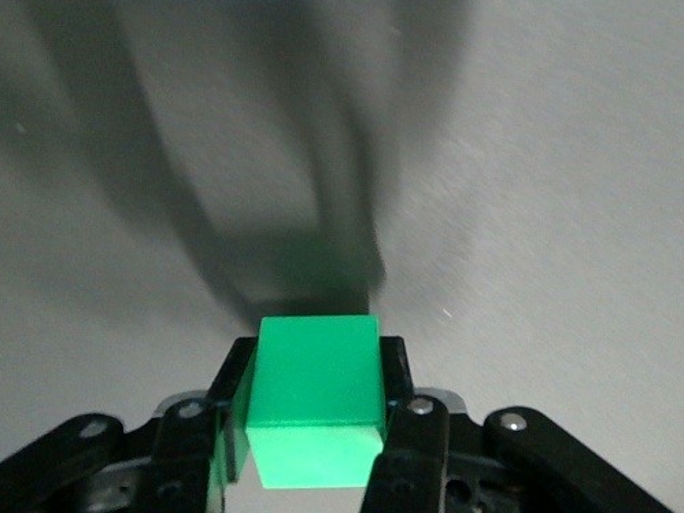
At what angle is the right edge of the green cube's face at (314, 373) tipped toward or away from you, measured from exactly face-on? Toward by 2°
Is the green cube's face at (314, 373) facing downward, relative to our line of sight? Nope
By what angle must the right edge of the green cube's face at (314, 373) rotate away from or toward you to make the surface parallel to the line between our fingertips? Turn it toward me by 2°
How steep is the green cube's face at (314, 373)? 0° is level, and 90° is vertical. 89°
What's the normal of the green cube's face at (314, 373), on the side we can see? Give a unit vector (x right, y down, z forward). x=0.01, y=-0.71, z=-0.71
